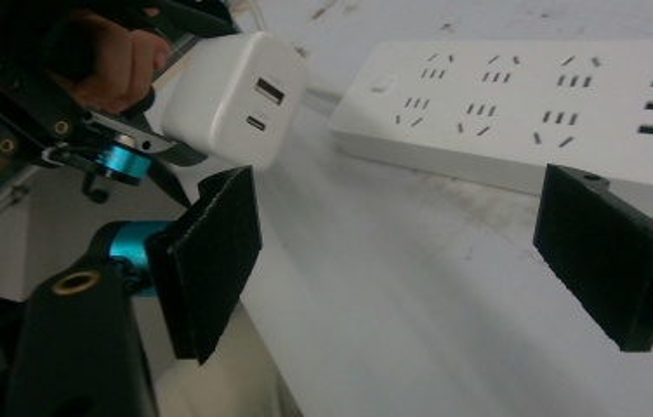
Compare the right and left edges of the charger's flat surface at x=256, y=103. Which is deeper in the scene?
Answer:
right
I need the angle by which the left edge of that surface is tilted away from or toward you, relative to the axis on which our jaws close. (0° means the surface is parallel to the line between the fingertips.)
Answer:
37 deg toward
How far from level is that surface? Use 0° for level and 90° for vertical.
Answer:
76 deg
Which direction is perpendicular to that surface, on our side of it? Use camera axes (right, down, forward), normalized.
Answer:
(0.52, 0.21, -0.83)
